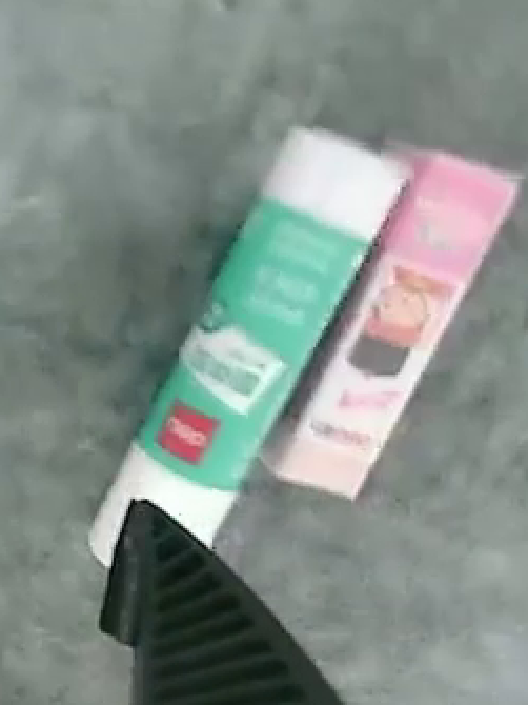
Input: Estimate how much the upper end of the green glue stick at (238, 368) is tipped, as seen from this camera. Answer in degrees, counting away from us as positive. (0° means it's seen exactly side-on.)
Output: -8
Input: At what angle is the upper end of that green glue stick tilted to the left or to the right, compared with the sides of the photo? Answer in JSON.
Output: {"direction": "right", "degrees": 28}
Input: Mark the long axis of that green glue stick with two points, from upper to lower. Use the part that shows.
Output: (357, 143) and (129, 577)
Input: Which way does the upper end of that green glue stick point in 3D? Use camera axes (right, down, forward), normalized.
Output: [0.44, -0.89, -0.10]
